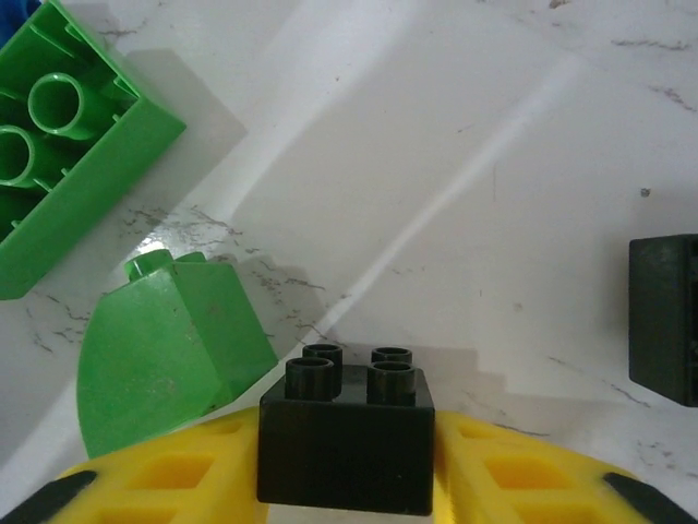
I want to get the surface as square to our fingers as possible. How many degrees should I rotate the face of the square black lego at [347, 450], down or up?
Turn it down by 26°
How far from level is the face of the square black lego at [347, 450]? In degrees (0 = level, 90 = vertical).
3°
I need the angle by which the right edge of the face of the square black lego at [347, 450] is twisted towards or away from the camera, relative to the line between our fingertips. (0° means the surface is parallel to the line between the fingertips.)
Towards the camera by 3°
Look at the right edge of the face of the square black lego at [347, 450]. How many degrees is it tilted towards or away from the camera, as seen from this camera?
Towards the camera by 4°
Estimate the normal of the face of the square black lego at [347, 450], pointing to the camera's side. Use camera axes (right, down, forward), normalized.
x=-0.07, y=-0.04, z=-1.00
